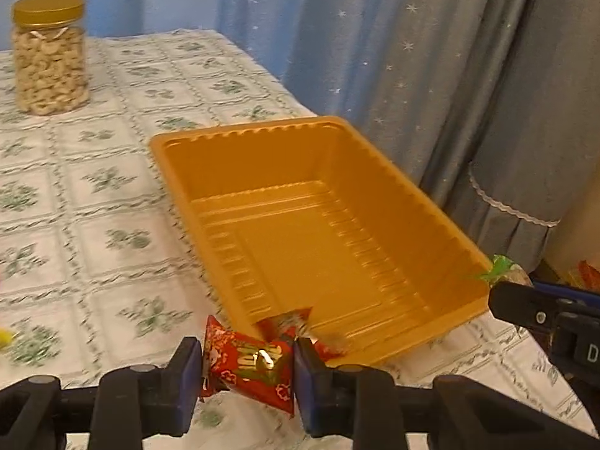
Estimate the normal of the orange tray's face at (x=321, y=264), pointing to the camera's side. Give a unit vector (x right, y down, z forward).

[0.20, -0.74, -0.64]

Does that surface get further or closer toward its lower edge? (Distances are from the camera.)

Closer.

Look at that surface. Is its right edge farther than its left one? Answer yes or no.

Yes.

